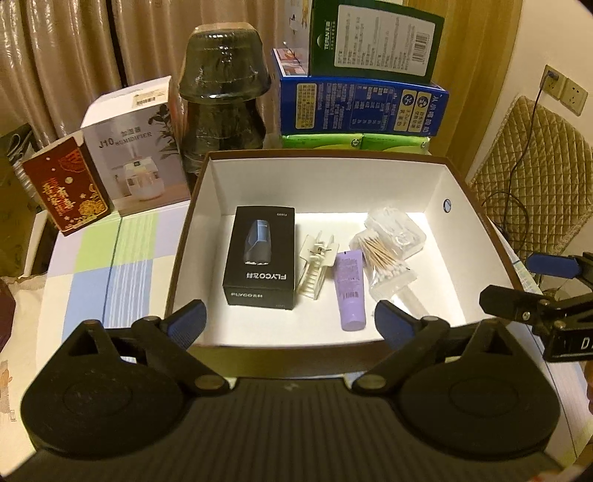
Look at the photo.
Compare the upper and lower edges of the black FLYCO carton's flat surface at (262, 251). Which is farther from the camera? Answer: Upper.
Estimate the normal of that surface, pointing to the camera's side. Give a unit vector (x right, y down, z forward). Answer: (0.06, -0.62, -0.78)
